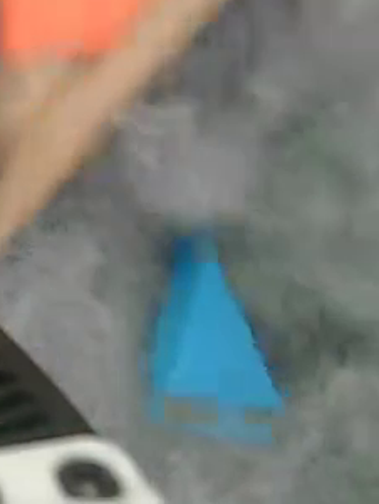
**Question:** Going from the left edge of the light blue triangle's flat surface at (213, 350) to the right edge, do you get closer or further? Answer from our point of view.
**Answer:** Further

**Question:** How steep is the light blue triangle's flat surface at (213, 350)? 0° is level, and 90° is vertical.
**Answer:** 12 deg

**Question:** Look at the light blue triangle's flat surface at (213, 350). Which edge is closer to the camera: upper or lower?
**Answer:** The upper edge

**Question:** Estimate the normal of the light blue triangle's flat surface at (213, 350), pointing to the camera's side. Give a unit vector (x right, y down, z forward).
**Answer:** [0.55, 0.31, -0.78]

